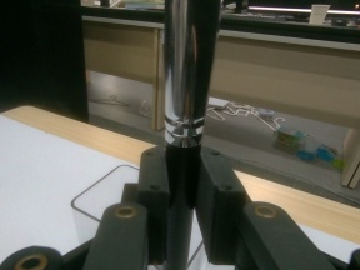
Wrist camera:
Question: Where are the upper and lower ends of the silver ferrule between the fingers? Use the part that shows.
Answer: (x=193, y=0) and (x=184, y=147)

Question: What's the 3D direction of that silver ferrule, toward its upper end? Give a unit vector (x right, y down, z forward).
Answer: (0.04, -0.86, -0.50)

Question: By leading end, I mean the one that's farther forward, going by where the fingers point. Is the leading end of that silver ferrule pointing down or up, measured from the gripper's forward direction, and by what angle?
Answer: down by 74 degrees

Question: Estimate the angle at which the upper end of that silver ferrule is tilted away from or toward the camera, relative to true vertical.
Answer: toward the camera by 2 degrees

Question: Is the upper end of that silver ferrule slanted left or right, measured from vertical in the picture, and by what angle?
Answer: right by 4 degrees

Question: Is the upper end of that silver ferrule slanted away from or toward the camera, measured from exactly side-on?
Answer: toward the camera

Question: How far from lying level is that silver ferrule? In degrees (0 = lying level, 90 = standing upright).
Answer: 87 degrees

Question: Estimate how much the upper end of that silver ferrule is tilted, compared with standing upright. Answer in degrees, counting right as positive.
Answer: -2

